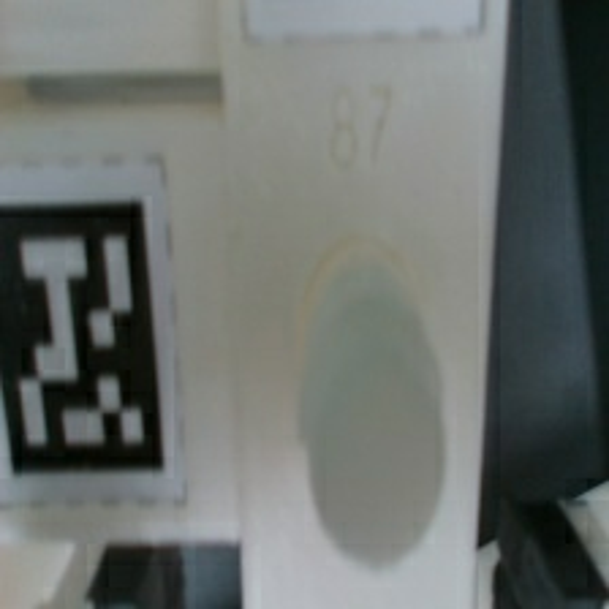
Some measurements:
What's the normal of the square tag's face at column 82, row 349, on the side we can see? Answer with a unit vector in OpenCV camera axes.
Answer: [-0.03, 0.32, -0.95]
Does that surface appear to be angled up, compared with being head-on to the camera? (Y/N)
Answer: N
